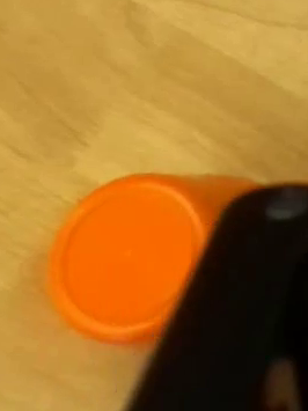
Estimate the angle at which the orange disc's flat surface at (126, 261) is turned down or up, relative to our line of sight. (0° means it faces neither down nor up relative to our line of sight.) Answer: 5 deg up
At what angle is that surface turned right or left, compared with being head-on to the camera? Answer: 24 deg left
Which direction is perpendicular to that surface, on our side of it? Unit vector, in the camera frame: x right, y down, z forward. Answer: [-0.38, -0.14, -0.92]
